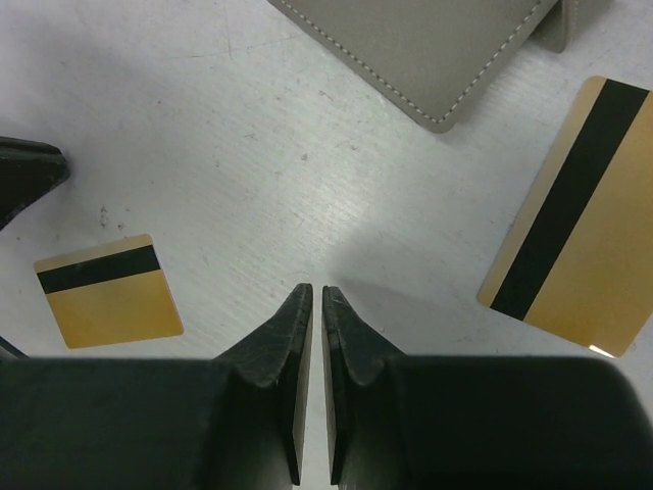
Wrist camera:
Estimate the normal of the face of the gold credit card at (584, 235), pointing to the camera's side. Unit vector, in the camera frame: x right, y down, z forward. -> x=-0.29, y=0.26, z=-0.92
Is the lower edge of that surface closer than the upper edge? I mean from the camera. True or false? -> false
